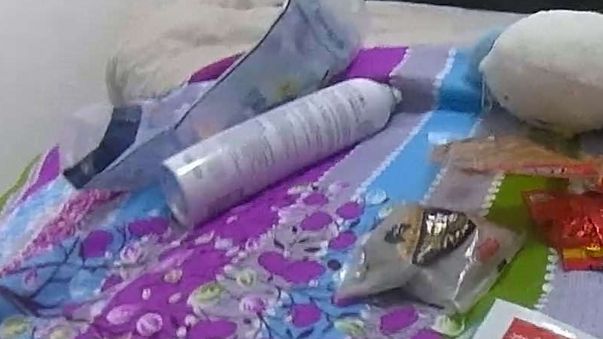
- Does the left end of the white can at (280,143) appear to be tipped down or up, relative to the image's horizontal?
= Down
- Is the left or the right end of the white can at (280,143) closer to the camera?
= Left
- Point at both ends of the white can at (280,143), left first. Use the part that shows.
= (167,202) and (398,94)
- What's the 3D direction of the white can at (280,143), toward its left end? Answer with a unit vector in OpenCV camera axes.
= x=-0.79, y=0.37, z=-0.48
